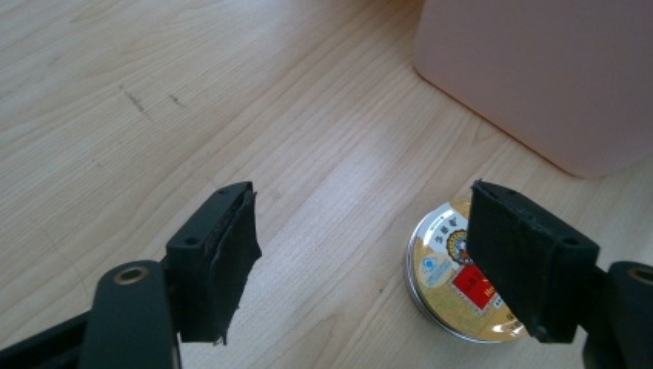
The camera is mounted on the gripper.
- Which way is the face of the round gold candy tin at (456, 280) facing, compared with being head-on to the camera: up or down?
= Up
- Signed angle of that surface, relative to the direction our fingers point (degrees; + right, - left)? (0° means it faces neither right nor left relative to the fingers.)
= 2
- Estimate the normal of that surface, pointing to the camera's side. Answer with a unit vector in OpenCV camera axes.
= [0.03, -0.39, -0.92]
